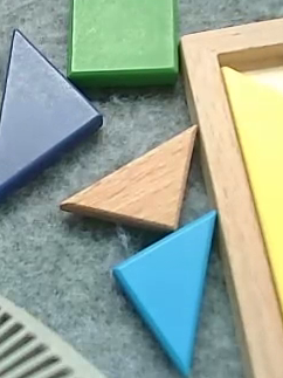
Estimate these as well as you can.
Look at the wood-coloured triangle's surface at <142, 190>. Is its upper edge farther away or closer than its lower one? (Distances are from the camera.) farther away
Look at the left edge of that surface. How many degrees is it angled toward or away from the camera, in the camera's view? toward the camera by 4°
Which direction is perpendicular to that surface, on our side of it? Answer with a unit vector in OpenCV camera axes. x=0.07, y=-0.34, z=-0.94
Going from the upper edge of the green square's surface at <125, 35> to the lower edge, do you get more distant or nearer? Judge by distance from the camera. nearer
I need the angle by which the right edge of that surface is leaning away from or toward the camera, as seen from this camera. 0°
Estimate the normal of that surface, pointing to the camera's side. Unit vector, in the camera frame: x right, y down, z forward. x=0.05, y=-0.34, z=-0.94
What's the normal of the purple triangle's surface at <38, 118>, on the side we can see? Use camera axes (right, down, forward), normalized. x=0.07, y=-0.34, z=-0.94
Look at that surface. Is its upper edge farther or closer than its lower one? farther
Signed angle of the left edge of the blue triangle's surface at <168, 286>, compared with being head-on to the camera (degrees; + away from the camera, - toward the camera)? -4
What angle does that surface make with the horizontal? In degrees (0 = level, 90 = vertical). 2°
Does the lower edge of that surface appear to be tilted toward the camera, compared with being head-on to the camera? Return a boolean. true
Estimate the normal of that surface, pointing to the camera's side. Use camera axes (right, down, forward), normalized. x=0.02, y=-0.33, z=-0.94
